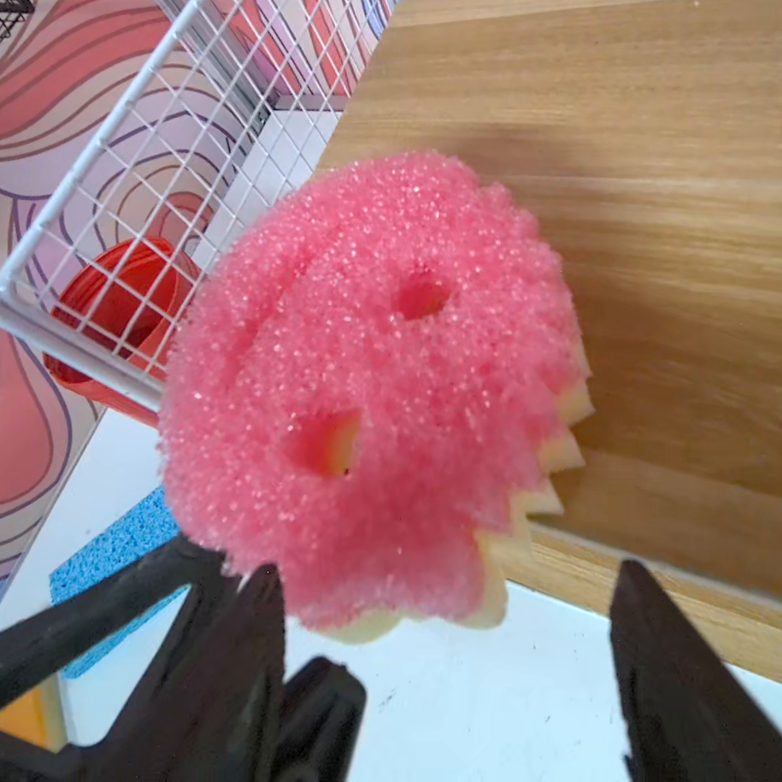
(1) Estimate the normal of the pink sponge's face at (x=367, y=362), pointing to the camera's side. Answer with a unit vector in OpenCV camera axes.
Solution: [-0.40, -0.29, -0.87]
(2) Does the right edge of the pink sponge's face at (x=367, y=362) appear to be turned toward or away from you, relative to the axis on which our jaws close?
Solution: Toward
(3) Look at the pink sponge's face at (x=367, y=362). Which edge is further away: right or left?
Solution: Left
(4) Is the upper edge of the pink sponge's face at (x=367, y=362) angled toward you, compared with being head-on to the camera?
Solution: No
